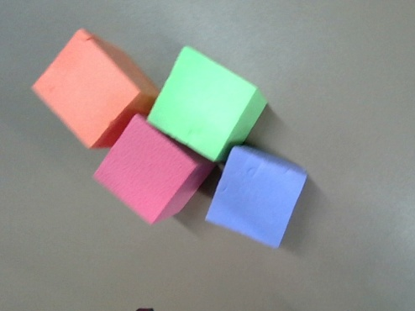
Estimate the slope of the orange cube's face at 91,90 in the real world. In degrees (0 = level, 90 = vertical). 1 deg
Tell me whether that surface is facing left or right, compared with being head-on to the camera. Left
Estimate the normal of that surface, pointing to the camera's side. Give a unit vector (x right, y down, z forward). (-0.26, 0.00, -0.96)
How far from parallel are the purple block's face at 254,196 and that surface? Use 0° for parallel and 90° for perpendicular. 1 deg
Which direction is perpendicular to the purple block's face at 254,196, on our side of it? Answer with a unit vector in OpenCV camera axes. (-0.26, 0.02, -0.96)
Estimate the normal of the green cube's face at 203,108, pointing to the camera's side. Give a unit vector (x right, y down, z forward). (-0.25, 0.03, -0.97)
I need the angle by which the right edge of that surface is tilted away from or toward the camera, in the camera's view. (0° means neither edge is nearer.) 15 deg toward the camera
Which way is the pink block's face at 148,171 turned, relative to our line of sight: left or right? Left
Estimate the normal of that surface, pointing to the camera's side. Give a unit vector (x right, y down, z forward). (-0.28, 0.02, -0.96)
